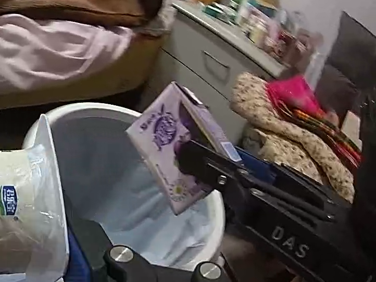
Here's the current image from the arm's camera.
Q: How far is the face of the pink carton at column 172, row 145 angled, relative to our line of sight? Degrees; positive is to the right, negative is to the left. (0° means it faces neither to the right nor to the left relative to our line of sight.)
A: -22
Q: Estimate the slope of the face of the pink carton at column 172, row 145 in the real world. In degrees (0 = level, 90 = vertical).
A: 75°
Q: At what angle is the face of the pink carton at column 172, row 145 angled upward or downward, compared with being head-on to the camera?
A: 1° downward
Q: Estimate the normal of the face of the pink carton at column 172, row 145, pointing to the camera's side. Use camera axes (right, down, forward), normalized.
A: (-0.32, 0.01, -0.95)
